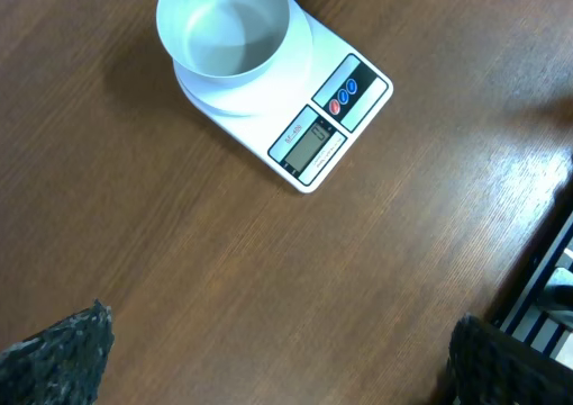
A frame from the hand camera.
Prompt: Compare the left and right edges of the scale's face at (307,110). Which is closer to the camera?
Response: left

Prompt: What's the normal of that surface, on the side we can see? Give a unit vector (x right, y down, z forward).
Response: [0.09, -0.05, -0.99]

